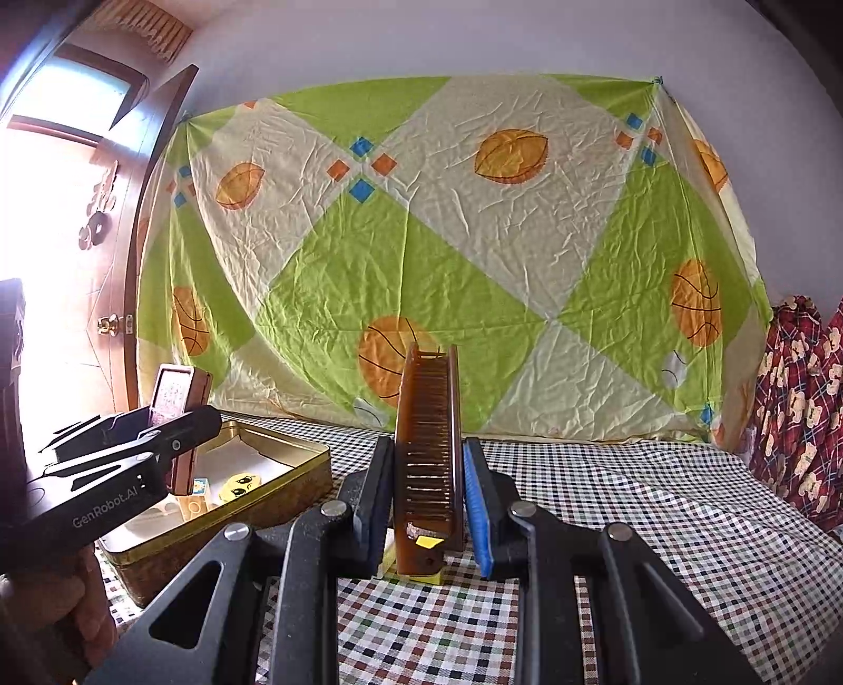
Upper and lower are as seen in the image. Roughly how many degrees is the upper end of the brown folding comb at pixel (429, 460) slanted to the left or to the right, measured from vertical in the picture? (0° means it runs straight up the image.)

0 degrees.

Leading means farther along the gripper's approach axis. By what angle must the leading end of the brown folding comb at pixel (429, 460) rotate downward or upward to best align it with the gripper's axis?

Turn it 37 degrees downward.

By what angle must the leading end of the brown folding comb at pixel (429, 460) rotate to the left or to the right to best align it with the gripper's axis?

Turn it 1 degree to the left.

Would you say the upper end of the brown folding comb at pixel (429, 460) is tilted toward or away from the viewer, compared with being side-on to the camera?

Away from the viewer.

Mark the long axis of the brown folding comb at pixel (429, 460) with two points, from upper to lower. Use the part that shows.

(429, 343) and (428, 575)

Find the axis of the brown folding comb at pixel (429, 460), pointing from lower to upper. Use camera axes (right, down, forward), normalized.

x=0.02, y=-0.74, z=0.67

